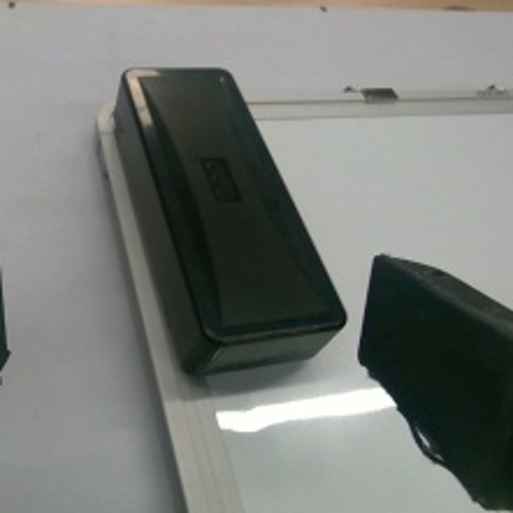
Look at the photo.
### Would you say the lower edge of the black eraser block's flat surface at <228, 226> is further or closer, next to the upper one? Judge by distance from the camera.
Closer

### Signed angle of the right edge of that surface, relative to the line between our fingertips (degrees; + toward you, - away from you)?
-6

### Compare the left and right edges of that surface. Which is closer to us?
The left edge

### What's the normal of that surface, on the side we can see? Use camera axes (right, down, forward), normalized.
x=0.30, y=-0.55, z=-0.78

